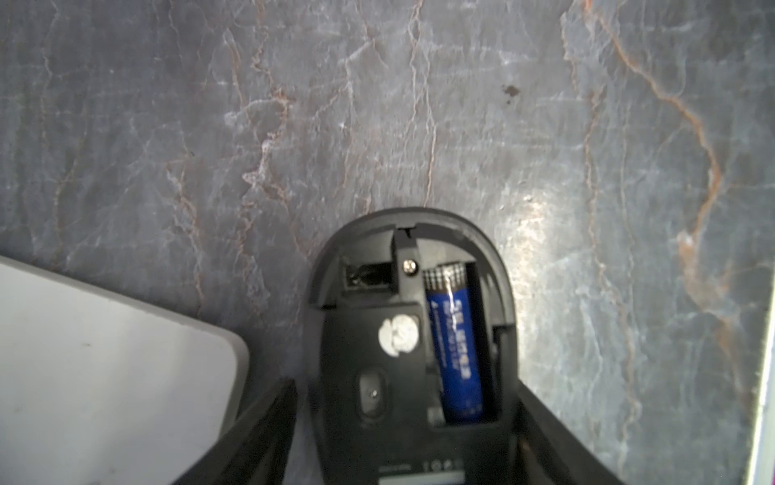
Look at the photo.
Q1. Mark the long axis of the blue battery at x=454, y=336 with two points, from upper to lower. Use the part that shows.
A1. x=446, y=264 and x=463, y=422

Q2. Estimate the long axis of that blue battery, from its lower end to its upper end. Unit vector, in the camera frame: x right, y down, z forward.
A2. [-0.10, -0.99, 0.08]

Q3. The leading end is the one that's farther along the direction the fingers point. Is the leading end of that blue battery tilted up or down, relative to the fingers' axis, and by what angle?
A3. 58° up

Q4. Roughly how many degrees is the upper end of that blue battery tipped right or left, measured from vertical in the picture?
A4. 6° left

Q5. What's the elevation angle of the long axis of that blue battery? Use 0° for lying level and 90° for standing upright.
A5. 0°

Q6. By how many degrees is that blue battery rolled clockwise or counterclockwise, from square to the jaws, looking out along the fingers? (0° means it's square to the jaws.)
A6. 6° counterclockwise

